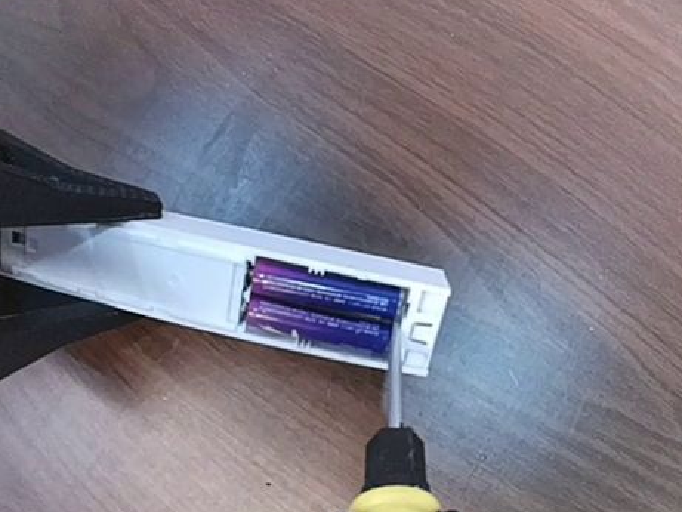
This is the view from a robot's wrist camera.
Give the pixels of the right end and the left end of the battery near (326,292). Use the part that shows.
(400,308) and (251,276)
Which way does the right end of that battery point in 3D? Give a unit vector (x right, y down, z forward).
(0.98, 0.21, 0.01)
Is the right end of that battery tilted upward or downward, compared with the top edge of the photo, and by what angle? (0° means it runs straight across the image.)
Down by 12°
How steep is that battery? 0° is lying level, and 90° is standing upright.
11°
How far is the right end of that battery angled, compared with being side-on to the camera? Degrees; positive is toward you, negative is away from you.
0
